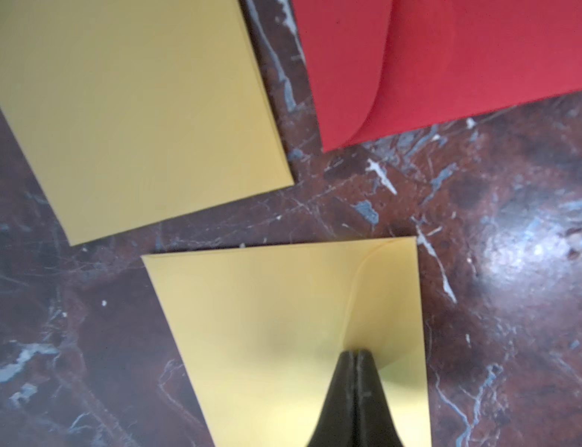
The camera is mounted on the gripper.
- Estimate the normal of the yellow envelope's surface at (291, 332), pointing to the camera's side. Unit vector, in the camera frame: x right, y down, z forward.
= x=-0.43, y=0.29, z=-0.86
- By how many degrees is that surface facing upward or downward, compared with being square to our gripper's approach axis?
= 10 deg up.
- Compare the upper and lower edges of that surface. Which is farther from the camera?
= Lower.
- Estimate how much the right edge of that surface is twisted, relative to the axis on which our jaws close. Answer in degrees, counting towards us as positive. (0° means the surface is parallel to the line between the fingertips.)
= 12
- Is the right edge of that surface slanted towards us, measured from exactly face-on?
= Yes.
